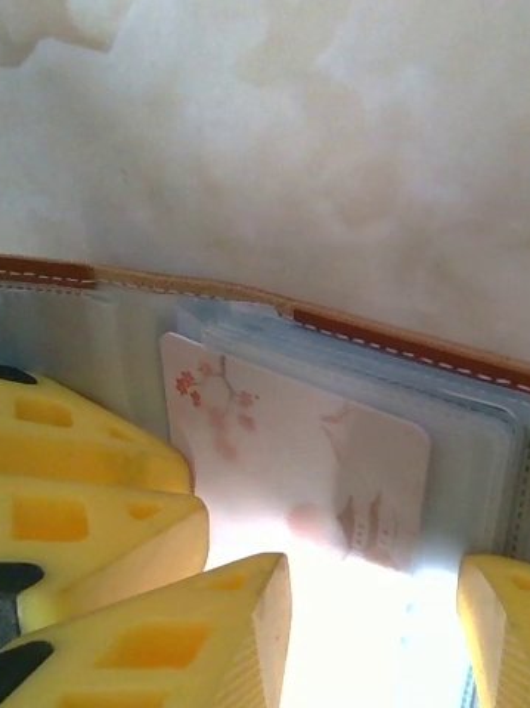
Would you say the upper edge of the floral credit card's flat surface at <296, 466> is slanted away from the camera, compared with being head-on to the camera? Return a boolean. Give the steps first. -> Normal (right, down, forward): [-0.60, 0.33, -0.73]
Result: False
